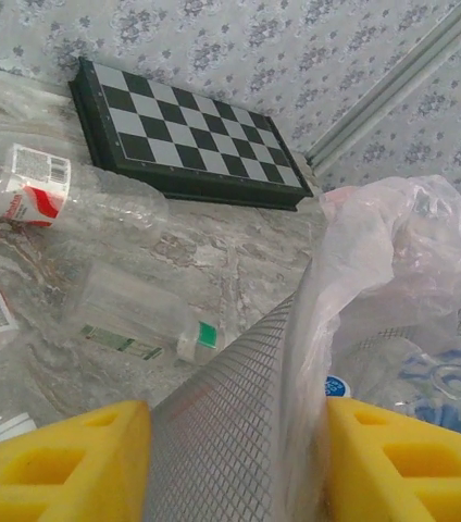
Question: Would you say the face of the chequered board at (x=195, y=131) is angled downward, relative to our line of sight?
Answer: Nope

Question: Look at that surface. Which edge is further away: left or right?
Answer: Right

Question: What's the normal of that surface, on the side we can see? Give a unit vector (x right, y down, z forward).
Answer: (0.58, -0.51, -0.63)

